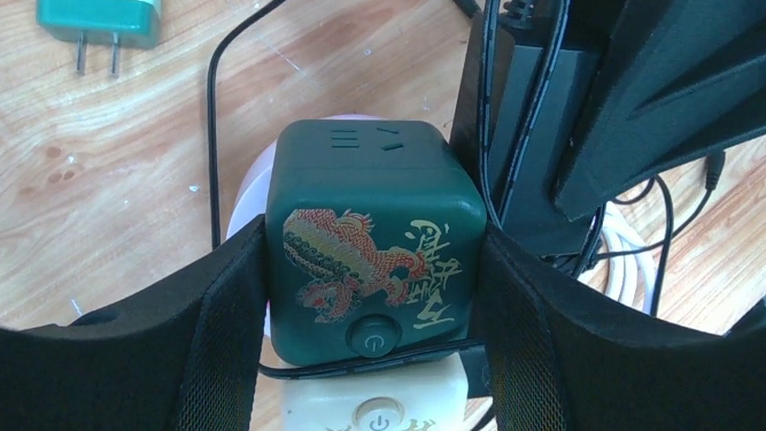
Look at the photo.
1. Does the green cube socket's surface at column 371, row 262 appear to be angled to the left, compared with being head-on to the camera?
No.
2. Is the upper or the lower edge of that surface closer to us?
Upper.
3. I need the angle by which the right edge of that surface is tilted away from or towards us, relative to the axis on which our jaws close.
10 degrees away.
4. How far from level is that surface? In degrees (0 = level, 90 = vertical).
20 degrees.
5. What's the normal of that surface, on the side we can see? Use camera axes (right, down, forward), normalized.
(0.16, 0.38, -0.91)
